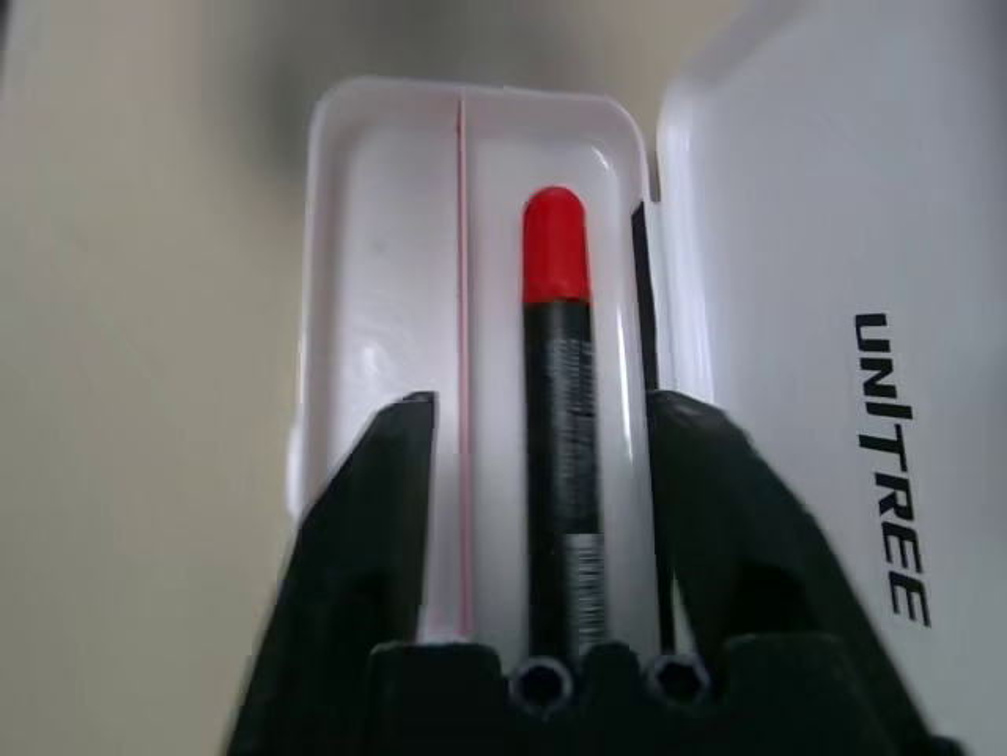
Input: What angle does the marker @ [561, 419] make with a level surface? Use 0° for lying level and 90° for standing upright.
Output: 1°
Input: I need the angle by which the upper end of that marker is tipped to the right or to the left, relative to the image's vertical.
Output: to the left by 1°
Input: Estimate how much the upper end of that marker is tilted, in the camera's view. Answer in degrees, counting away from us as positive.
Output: 10
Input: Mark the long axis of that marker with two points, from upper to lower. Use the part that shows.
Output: [555, 187] and [567, 662]
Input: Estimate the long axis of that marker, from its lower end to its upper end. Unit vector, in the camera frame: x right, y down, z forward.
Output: x=0.00, y=-0.97, z=0.22
